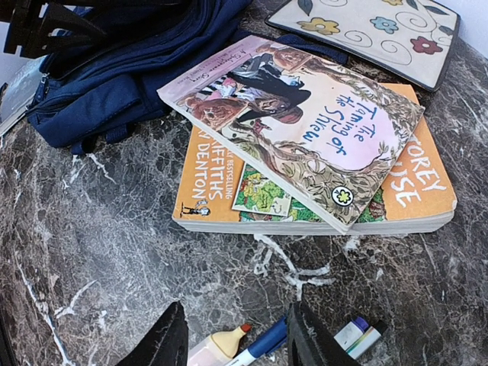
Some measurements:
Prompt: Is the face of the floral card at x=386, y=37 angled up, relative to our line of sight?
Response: yes

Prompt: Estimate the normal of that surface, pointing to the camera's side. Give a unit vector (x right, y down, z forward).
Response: x=-0.20, y=-0.42, z=-0.89

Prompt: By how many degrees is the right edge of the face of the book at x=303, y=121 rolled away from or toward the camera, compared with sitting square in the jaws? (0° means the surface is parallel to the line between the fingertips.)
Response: toward by 8 degrees

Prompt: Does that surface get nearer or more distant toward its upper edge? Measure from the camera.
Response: more distant

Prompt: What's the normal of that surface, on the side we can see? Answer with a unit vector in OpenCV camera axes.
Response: x=-0.12, y=-0.52, z=-0.84

